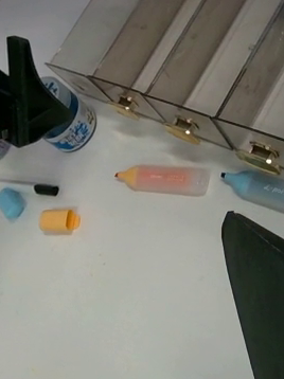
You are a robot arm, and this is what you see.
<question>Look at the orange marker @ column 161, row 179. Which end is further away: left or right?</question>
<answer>left</answer>
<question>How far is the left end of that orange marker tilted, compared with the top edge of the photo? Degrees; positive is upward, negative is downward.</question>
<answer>5</answer>
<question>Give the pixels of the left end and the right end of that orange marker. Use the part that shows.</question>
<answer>column 115, row 176 and column 208, row 183</answer>
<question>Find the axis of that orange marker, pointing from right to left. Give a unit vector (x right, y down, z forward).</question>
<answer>x=-0.87, y=-0.08, z=0.49</answer>
